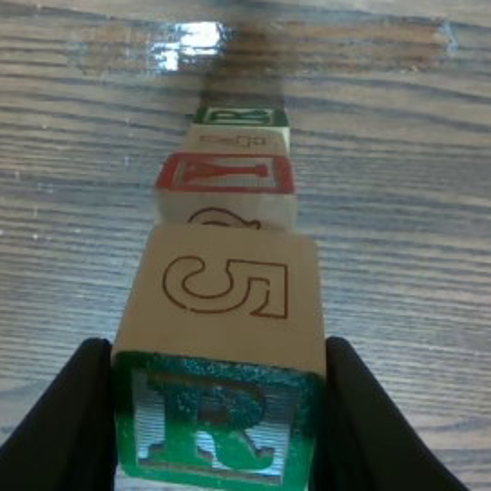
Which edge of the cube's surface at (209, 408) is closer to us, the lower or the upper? The upper edge
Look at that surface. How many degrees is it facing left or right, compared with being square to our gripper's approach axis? Left by 7°
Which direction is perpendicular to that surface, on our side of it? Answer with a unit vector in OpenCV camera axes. x=-0.06, y=0.48, z=-0.87
